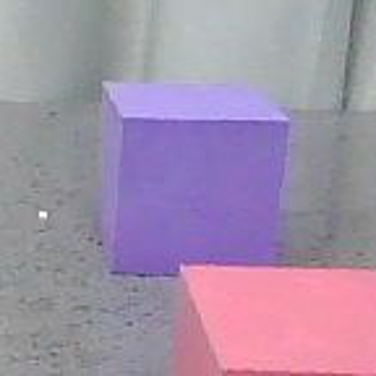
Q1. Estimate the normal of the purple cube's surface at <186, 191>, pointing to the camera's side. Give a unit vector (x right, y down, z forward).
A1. (0.15, 0.32, -0.94)

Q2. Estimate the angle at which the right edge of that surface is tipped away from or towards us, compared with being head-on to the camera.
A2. 9 deg away from us

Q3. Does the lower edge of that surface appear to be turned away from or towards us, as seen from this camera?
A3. away from us

